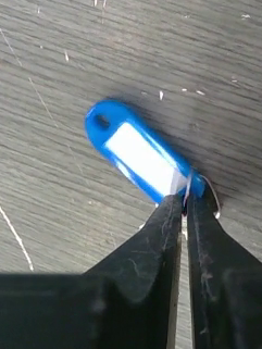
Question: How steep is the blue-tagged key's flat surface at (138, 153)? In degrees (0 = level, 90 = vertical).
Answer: 2 degrees

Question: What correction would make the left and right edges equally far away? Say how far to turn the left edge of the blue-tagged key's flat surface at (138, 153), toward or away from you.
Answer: turn it 26 degrees toward me

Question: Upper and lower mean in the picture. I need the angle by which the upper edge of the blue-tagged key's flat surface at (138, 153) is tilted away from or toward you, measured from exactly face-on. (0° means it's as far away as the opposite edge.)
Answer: 28 degrees toward me

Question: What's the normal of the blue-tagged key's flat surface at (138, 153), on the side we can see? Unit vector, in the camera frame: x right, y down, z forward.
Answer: (-0.40, 0.47, -0.79)

